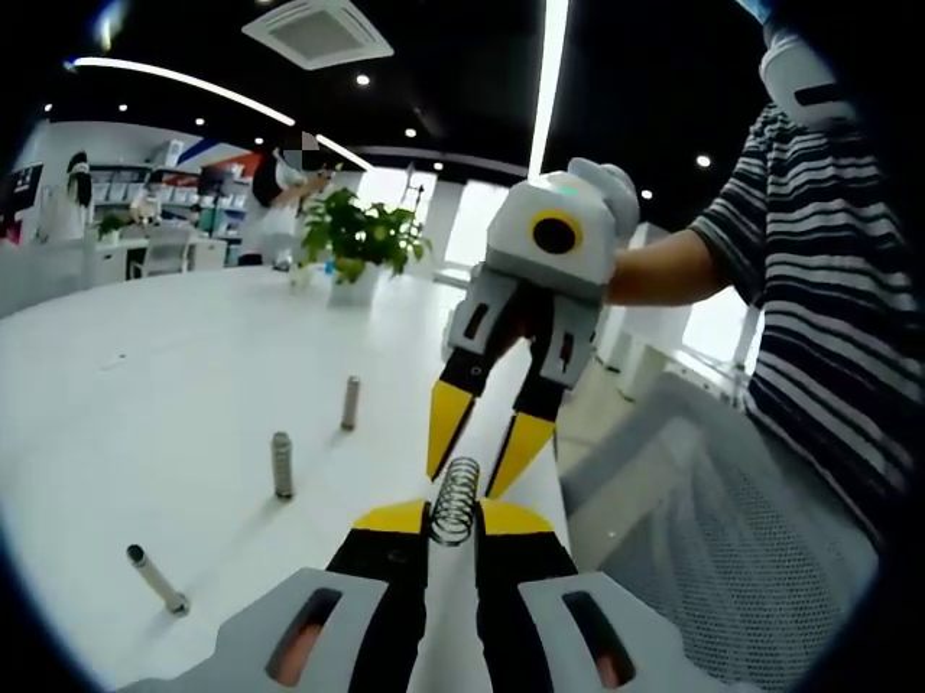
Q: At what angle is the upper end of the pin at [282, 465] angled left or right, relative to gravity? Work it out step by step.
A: Ends: upper [281, 432]; lower [285, 498]
Axis, lower to upper (right, down, forward): [0.27, -0.93, -0.25]
Up: [0.25, -0.93, -0.27]
Result: 2° right
